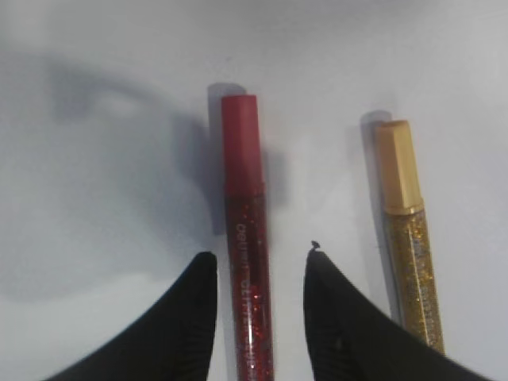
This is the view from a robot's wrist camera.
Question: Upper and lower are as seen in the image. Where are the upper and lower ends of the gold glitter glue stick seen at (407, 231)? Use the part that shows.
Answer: (391, 121) and (424, 352)

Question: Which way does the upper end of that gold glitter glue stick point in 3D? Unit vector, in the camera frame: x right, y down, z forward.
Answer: (-0.23, -0.93, -0.29)

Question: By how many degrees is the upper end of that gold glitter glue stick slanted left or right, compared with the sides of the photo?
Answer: 8 degrees left

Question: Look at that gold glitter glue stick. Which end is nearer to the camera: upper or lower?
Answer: upper

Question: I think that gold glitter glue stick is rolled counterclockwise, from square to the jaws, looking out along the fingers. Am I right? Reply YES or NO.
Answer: YES

